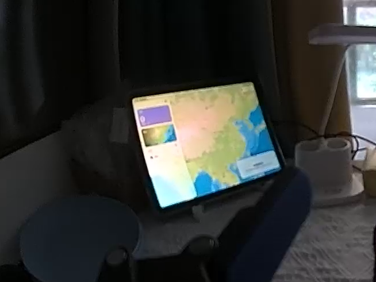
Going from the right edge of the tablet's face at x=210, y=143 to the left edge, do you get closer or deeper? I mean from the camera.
closer
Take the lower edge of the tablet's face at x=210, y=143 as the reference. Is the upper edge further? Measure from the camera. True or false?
true
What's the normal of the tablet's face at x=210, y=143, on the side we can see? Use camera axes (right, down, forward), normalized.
(0.24, -0.23, -0.94)
